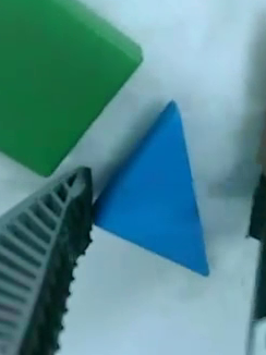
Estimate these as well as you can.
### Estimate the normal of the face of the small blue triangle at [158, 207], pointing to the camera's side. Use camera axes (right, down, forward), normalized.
(0.11, 0.47, -0.87)

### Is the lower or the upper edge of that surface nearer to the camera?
upper

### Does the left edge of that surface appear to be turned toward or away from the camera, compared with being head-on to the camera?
toward

